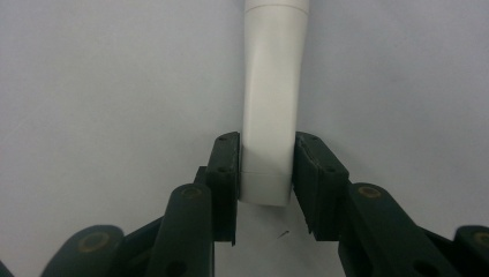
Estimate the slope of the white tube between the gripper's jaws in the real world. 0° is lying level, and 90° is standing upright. 7°
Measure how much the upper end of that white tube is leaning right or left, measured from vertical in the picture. 3° right
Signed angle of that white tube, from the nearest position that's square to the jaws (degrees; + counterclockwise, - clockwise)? -1
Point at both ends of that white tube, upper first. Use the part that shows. <274, 0> and <264, 204>
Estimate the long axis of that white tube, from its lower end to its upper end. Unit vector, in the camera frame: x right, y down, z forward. x=0.03, y=-0.98, z=-0.20
